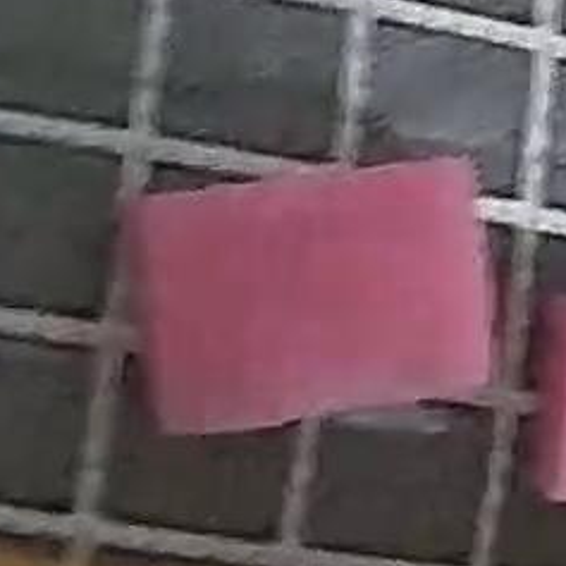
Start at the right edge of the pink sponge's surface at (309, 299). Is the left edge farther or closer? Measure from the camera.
closer
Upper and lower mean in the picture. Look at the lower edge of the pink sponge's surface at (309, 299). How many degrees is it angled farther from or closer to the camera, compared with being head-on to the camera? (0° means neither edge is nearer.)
farther by 1°
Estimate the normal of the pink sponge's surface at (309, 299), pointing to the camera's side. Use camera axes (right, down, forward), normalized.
(0.21, 0.00, -0.98)
